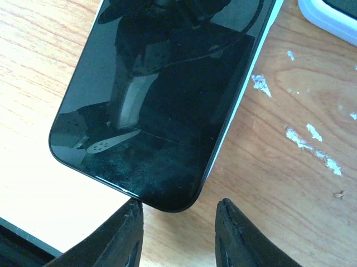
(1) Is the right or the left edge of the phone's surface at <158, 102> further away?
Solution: Left
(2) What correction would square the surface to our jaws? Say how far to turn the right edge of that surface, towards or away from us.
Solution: Turn it away from us by 6 degrees
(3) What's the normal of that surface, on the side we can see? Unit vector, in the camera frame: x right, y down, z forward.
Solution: (-0.12, -0.06, -0.99)
